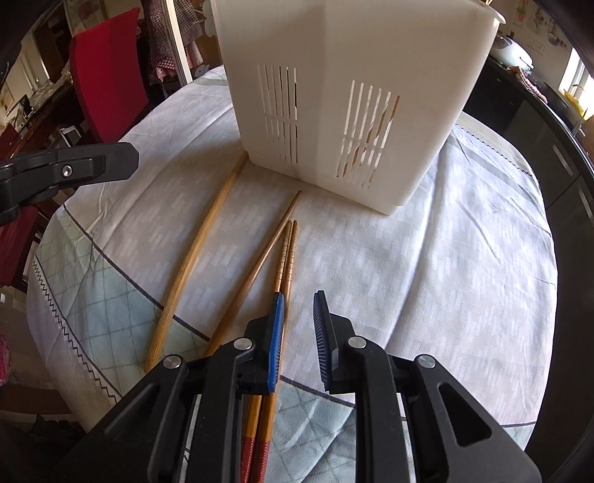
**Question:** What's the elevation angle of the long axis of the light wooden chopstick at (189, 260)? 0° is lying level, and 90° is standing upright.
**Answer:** 0°

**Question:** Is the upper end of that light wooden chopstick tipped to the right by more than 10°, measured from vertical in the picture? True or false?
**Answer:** True

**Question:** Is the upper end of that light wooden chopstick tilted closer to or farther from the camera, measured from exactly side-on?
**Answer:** Farther from the camera

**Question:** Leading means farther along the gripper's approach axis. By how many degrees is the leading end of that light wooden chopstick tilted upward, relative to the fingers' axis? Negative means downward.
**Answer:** 51

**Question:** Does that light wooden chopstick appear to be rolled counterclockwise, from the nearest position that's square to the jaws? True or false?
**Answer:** False

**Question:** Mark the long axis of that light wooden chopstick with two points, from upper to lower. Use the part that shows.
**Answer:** (247, 153) and (148, 373)

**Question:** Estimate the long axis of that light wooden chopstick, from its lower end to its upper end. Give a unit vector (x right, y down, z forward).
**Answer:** x=0.29, y=-0.86, z=0.41

